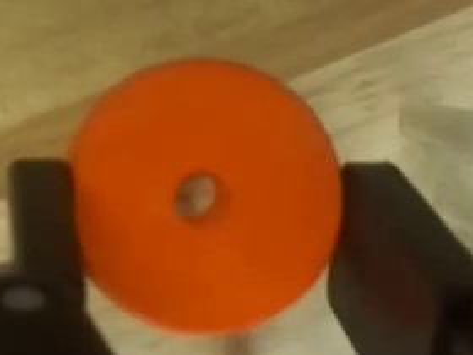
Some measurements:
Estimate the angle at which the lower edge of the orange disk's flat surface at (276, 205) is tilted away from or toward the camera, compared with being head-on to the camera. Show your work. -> Normal (right, down, forward): x=0.10, y=-0.02, z=-0.99
Result: 0 deg
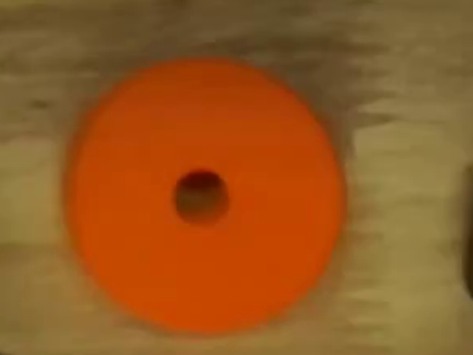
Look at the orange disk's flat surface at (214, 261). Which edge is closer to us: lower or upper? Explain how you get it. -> Normal (right, down, forward): x=0.15, y=0.18, z=-0.97
Result: Upper
